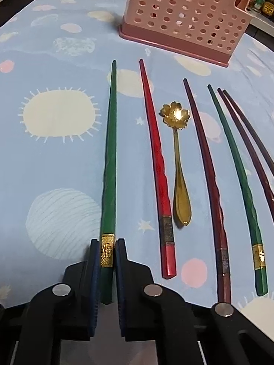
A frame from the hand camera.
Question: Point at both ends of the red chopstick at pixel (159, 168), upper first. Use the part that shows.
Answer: (140, 59) and (169, 278)

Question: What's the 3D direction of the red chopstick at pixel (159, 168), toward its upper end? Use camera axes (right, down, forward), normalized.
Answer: x=-0.05, y=-0.86, z=0.52

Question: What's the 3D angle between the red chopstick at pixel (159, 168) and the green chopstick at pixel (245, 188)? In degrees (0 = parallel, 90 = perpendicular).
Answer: 3°.

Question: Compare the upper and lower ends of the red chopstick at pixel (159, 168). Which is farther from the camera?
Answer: Upper.

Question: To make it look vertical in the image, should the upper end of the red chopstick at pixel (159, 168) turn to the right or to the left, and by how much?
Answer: Turn it right by 7°.

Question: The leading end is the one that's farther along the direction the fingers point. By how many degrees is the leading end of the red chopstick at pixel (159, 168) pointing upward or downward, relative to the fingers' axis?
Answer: Up by 44°.

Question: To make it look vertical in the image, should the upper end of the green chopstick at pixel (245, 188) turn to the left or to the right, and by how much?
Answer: Turn it right by 14°.

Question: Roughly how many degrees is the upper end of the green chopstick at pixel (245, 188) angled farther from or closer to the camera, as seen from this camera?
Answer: Farther by 34°.

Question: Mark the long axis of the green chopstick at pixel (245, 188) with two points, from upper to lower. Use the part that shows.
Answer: (208, 84) and (262, 295)

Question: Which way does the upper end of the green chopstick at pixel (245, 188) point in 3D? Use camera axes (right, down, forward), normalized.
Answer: x=-0.01, y=-0.85, z=0.53

